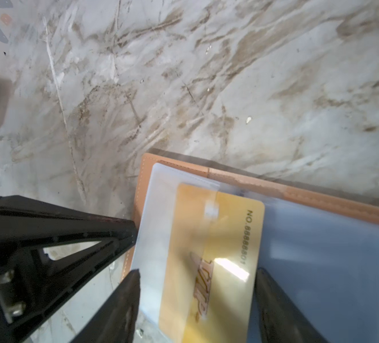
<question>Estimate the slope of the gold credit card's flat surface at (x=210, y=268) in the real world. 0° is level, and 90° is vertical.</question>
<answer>2 deg</answer>
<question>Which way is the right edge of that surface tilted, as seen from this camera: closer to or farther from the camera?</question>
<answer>closer</answer>
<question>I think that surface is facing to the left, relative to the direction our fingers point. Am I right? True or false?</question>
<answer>true</answer>
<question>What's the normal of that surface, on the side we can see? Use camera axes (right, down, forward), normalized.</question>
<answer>x=-0.56, y=-0.08, z=-0.82</answer>
